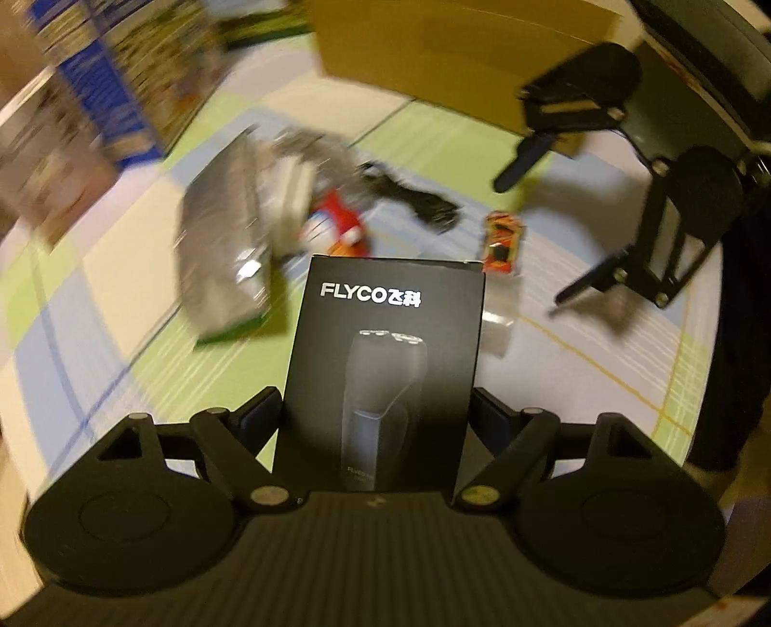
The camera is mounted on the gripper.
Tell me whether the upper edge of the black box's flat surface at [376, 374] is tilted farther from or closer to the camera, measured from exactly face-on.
farther

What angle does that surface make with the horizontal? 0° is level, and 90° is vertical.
5 degrees

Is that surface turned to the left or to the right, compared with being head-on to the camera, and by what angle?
3 degrees left

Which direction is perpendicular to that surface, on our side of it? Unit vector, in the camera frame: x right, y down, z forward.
[-0.02, -0.35, -0.93]

